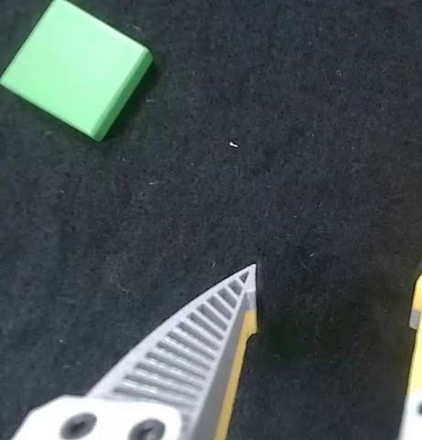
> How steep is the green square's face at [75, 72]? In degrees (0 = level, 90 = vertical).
2°
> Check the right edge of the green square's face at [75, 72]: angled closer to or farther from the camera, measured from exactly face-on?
closer to the camera
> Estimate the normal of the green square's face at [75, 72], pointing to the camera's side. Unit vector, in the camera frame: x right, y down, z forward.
(-0.08, -0.05, -1.00)
